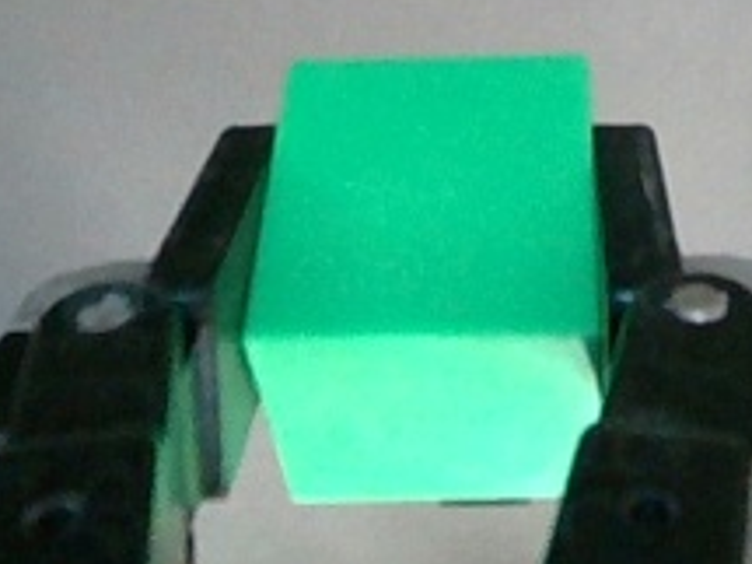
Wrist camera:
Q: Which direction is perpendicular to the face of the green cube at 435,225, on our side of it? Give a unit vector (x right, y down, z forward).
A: x=-0.07, y=-0.52, z=-0.85
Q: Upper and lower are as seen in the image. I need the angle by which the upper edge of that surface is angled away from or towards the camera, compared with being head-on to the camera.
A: 34 degrees away
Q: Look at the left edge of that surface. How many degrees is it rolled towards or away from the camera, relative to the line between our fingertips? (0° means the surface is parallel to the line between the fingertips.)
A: 2 degrees towards
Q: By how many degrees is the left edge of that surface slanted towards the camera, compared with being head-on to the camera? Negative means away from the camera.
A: -2
